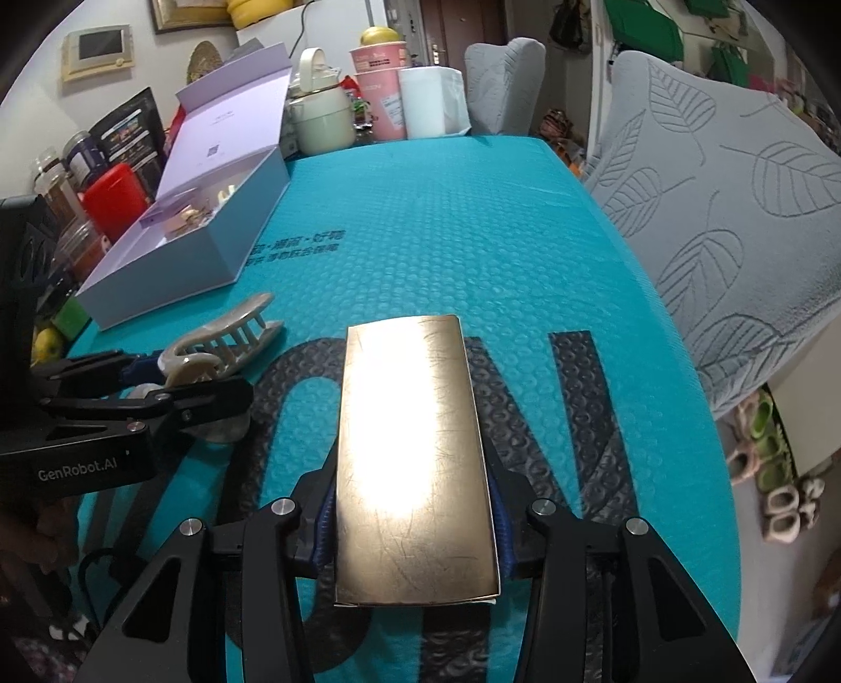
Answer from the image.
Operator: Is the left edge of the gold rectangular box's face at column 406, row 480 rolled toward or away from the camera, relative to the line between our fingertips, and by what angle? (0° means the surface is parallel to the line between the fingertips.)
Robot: away by 5°
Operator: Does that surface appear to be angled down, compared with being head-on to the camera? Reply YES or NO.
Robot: NO
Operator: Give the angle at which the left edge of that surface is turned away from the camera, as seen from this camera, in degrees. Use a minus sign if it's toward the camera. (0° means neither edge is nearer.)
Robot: 6
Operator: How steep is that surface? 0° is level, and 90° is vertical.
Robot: 3°
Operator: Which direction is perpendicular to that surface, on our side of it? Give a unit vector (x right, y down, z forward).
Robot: x=-0.07, y=-0.62, z=-0.78
